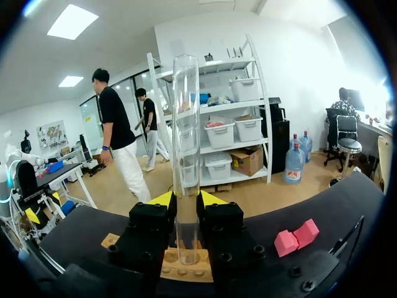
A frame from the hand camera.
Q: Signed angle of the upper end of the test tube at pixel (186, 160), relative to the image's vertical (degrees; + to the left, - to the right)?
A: 1
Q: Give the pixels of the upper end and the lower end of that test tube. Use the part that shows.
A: (186, 55) and (188, 264)
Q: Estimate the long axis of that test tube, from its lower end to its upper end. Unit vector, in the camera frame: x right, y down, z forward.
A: (0.00, -1.00, -0.06)
